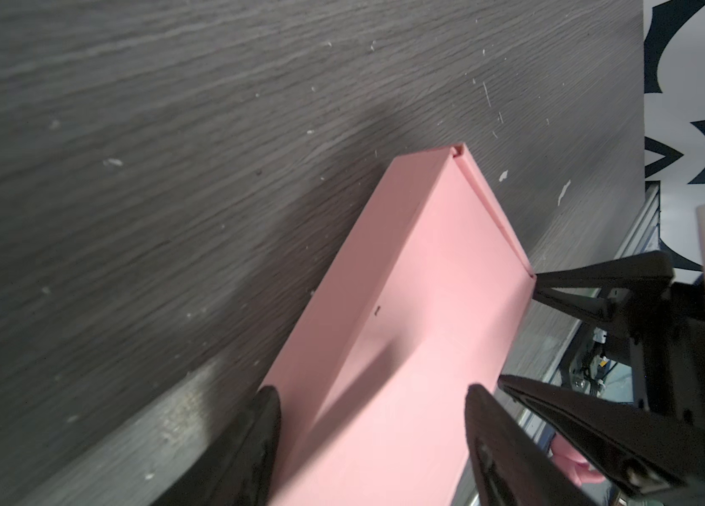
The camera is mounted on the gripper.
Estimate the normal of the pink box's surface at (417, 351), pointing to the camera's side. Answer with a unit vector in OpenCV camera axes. x=0.56, y=0.15, z=-0.82
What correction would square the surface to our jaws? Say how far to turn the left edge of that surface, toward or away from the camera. Turn it away from the camera by 37°
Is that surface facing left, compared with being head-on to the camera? Nope
